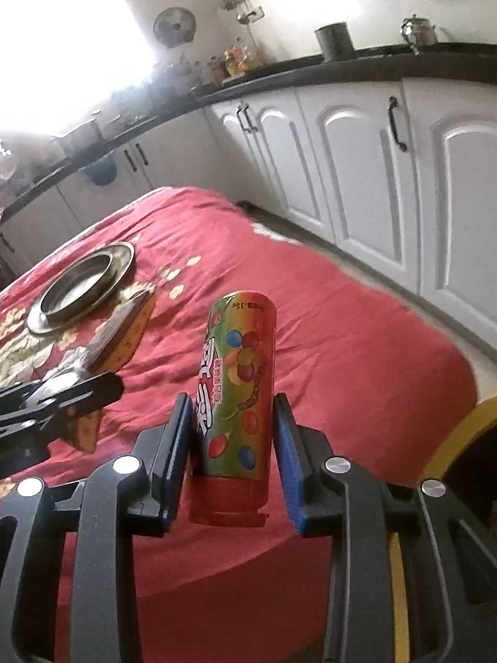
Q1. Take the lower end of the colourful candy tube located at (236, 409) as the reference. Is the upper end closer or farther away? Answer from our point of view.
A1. Farther away

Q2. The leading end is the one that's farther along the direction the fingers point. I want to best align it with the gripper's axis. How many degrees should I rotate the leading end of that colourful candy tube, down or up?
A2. Turn it 44 degrees down

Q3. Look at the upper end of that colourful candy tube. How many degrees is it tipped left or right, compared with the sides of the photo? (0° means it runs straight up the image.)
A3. 4 degrees right

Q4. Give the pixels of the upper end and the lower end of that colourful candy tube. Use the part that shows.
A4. (244, 290) and (228, 527)

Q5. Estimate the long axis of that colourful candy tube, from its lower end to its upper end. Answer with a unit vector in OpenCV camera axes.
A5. x=0.04, y=-0.86, z=0.50

